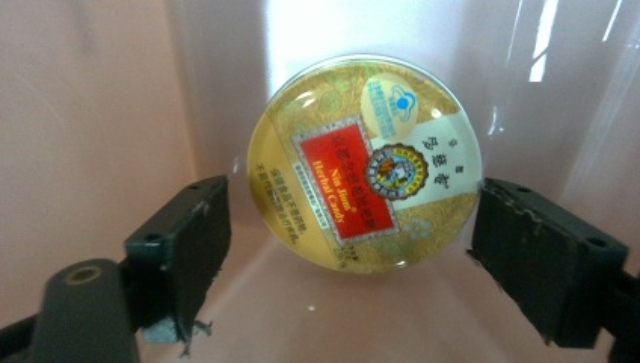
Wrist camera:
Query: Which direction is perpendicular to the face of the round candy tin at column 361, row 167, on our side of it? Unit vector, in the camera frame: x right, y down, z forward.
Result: [-0.13, 0.43, -0.89]
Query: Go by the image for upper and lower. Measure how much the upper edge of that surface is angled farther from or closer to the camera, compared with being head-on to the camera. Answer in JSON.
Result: {"direction": "closer", "degrees": 23}
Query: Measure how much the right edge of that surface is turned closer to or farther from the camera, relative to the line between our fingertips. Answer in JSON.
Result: {"direction": "closer", "degrees": 8}
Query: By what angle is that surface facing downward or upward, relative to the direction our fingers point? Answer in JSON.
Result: {"direction": "down", "degrees": 8}
